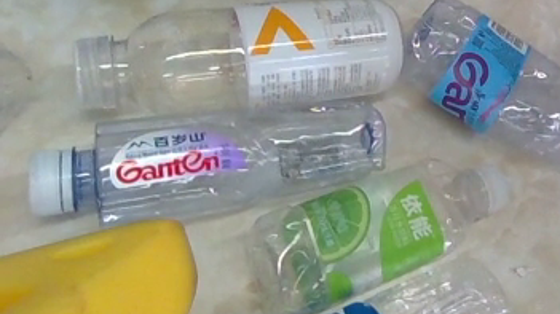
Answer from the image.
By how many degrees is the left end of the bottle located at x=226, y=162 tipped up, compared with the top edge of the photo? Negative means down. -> -8
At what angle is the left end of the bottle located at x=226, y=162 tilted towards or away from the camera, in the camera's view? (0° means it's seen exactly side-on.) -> 12 deg towards the camera
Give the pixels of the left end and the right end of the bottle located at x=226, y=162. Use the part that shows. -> x=30, y=189 and x=386, y=140
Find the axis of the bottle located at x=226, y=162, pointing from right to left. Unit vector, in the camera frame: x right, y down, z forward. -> (-0.96, 0.11, -0.26)
